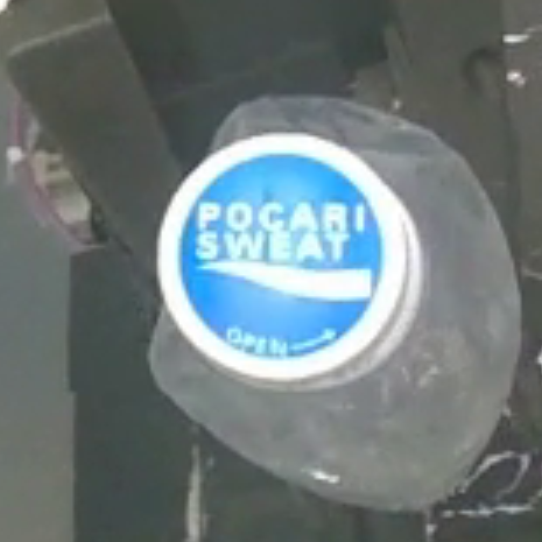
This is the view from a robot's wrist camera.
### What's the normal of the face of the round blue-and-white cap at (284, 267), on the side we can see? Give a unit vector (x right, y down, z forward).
[-0.18, -0.01, -0.98]

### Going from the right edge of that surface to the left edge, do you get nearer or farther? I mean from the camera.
Farther.

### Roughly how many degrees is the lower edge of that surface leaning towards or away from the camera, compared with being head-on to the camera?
Towards by 1°.

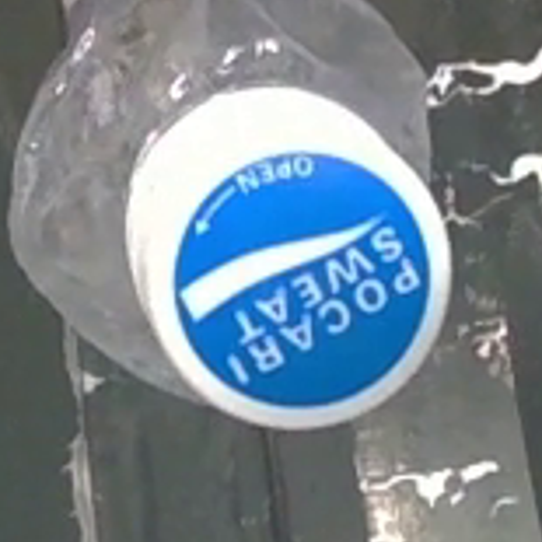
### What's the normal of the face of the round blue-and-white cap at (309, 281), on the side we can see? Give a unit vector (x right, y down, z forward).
[0.16, 0.26, -0.95]

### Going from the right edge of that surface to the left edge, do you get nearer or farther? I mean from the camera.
Nearer.

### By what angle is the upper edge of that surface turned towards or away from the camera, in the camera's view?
Towards by 16°.

